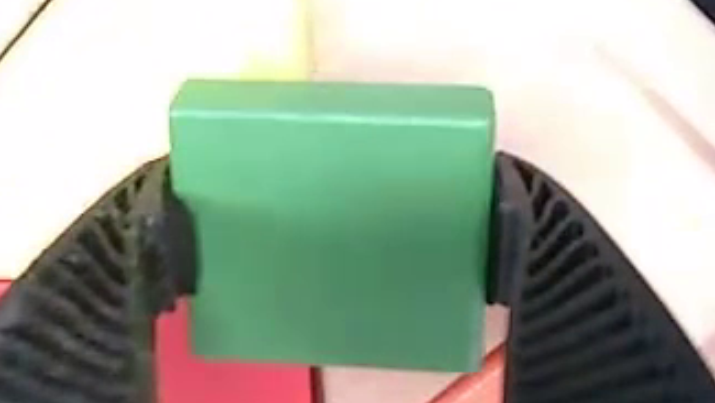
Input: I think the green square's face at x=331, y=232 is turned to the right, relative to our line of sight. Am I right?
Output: nope
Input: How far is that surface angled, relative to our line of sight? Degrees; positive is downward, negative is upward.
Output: 30
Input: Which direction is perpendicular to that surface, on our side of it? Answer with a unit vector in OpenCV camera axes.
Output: (-0.12, 0.46, -0.88)
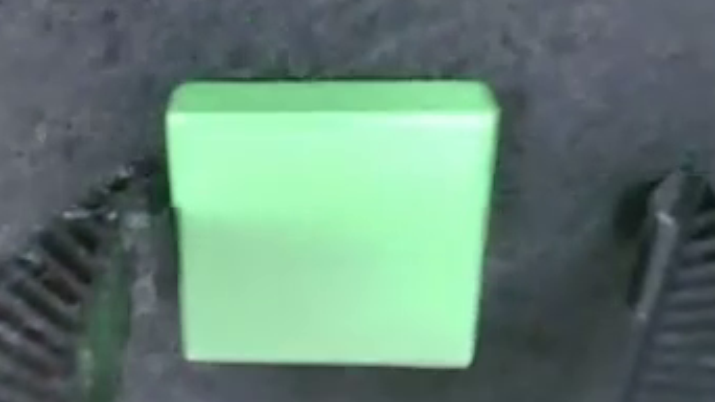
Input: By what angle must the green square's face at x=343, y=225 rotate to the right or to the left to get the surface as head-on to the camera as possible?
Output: turn it left by 2°
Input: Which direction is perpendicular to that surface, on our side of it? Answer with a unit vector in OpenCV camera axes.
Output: (0.05, 0.56, -0.83)
